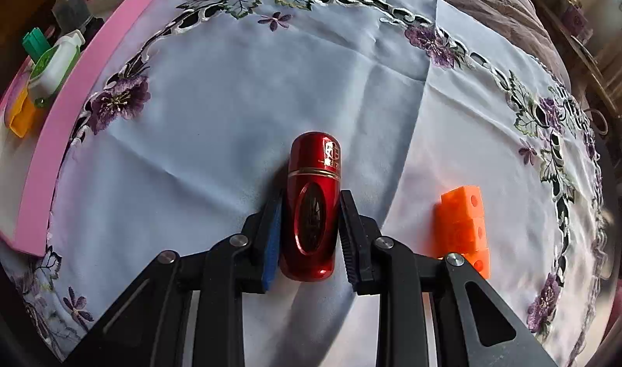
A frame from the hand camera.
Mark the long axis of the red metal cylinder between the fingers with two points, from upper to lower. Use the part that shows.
column 318, row 132 and column 304, row 281
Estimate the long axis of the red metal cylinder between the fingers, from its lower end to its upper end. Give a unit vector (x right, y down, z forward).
(0.09, -0.98, 0.18)
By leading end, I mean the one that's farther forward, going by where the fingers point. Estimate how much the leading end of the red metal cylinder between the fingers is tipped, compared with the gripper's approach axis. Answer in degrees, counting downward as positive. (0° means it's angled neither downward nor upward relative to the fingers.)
-53
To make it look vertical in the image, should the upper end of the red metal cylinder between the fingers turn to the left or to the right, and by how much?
turn it to the left by 5°
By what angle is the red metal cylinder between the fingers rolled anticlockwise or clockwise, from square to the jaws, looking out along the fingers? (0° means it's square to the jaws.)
clockwise by 6°
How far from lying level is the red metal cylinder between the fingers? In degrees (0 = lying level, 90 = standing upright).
6°
